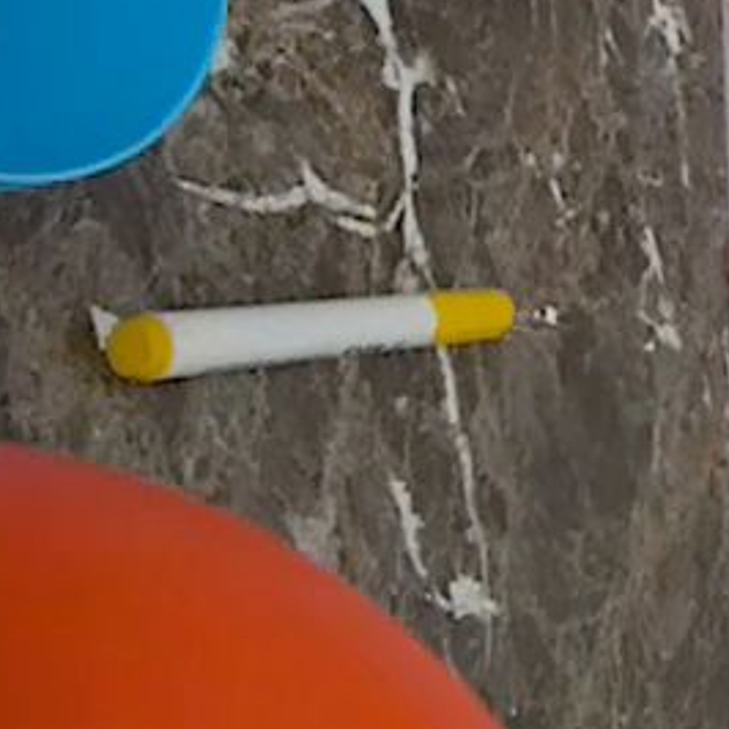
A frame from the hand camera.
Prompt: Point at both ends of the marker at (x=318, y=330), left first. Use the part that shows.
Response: (x=105, y=350) and (x=514, y=312)

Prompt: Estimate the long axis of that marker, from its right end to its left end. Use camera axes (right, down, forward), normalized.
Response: (-0.64, 0.07, -0.76)

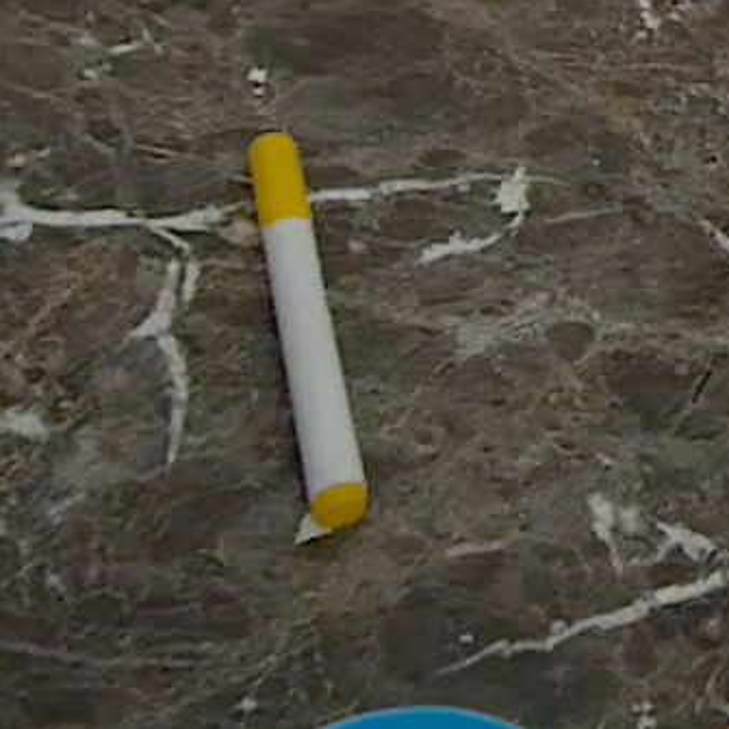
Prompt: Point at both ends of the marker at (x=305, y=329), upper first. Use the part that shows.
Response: (x=270, y=132) and (x=341, y=529)

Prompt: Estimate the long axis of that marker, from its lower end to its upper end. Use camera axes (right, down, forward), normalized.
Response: (-0.20, -0.82, 0.53)

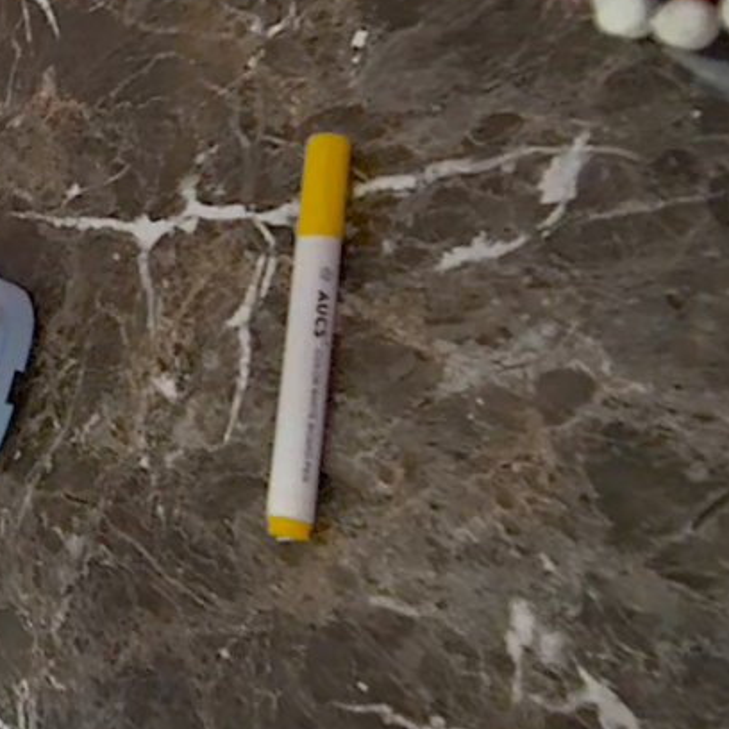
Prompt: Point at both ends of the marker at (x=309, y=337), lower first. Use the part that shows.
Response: (x=286, y=541) and (x=332, y=133)

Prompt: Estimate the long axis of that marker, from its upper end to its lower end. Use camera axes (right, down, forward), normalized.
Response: (-0.11, 0.98, -0.15)

